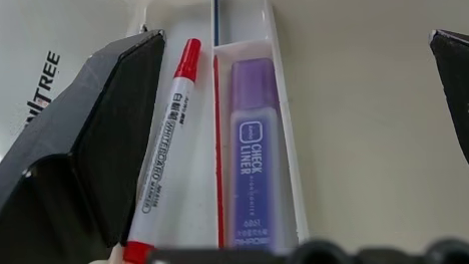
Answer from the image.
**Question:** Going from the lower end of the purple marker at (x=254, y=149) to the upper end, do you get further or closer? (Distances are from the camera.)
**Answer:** Further.

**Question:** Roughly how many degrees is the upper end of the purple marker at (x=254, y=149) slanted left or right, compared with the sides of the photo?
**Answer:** Left by 1°.

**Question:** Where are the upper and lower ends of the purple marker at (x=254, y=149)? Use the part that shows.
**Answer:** (x=253, y=59) and (x=256, y=251)

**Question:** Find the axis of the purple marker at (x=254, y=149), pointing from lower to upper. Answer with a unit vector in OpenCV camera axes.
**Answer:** x=0.01, y=-0.89, z=0.45

